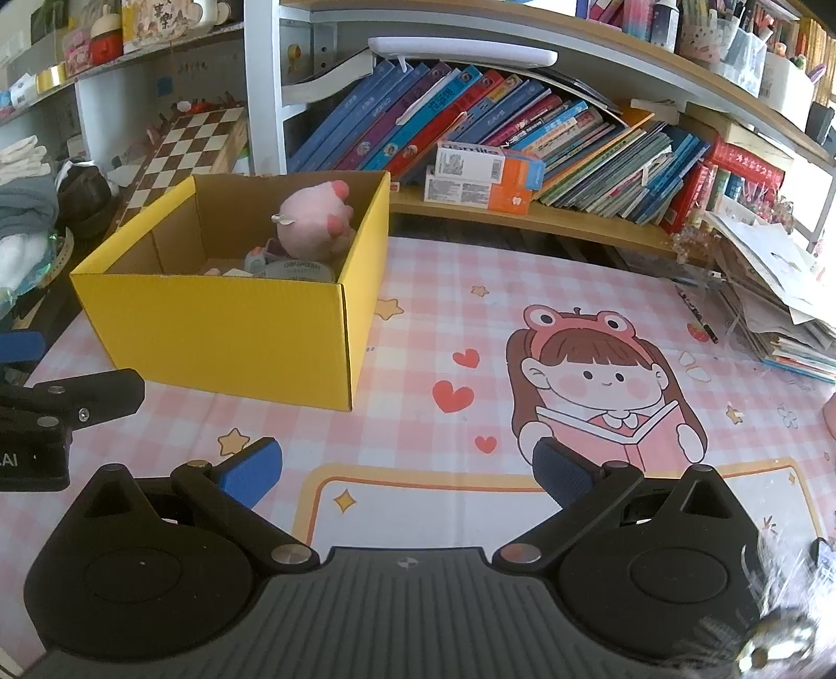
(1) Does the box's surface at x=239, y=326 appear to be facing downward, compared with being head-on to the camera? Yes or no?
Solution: yes
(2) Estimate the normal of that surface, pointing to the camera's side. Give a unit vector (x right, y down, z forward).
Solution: x=-0.06, y=0.67, z=-0.74
